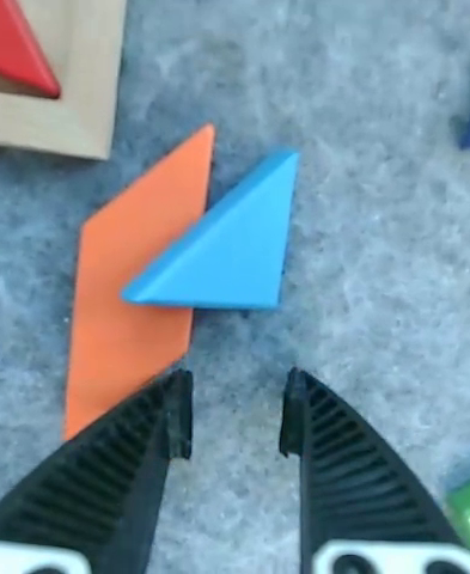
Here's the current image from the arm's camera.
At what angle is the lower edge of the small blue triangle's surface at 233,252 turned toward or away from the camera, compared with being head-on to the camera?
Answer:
7 deg away
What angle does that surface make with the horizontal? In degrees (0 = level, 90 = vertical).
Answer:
32 deg
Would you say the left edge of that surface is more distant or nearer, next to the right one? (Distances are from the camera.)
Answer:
nearer
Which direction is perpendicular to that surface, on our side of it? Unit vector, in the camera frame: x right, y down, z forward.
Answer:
x=0.57, y=0.15, z=-0.81
